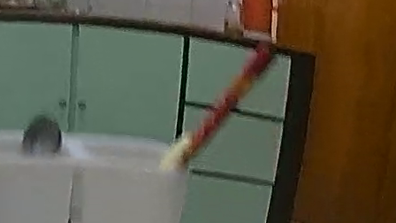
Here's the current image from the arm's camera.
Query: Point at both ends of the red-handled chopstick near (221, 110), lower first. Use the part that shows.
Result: (168, 173) and (272, 47)
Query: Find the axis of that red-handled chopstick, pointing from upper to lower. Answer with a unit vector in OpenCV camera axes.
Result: [-0.62, 0.74, 0.26]
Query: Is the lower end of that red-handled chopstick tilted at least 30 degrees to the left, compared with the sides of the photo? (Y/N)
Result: Y
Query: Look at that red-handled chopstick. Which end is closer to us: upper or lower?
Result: upper
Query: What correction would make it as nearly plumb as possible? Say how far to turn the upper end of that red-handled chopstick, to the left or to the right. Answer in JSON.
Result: {"turn": "left", "degrees": 31}
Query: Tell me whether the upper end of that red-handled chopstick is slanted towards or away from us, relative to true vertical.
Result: towards
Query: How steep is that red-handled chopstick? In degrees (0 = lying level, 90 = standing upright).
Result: 58 degrees
